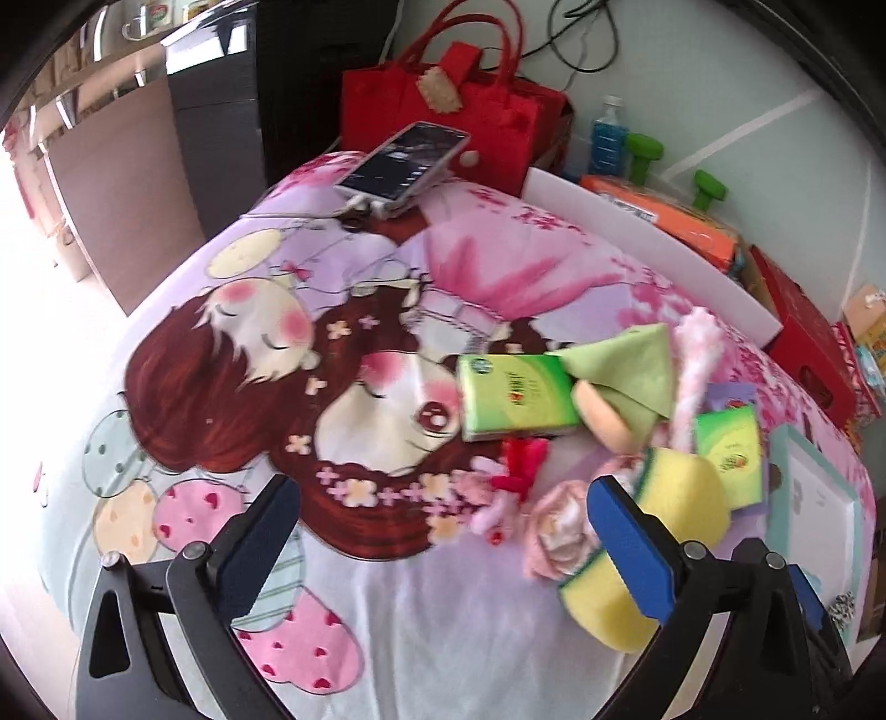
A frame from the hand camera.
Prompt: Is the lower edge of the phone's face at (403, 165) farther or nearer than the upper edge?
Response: Nearer

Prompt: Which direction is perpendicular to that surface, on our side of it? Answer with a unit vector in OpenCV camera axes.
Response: x=0.04, y=-0.38, z=-0.92

